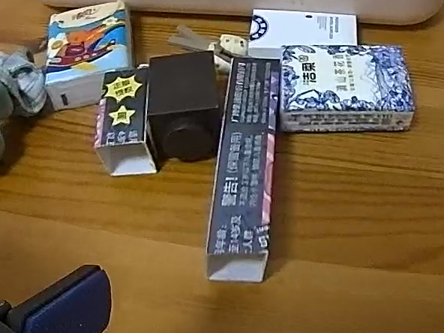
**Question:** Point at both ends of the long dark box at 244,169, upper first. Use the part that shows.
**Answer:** 254,57 and 236,282

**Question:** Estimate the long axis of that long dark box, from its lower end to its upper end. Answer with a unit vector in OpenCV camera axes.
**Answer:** [0.09, -0.79, 0.60]

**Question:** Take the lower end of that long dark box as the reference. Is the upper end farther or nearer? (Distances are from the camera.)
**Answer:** Farther.

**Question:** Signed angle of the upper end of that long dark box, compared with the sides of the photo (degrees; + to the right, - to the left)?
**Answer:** 5

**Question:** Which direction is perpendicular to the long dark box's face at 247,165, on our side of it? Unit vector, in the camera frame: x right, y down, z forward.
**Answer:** [-0.11, -0.61, -0.78]

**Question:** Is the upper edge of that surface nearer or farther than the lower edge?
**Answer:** Farther.

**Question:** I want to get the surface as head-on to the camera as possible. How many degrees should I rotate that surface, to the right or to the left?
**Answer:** Turn it right by 6 deg.

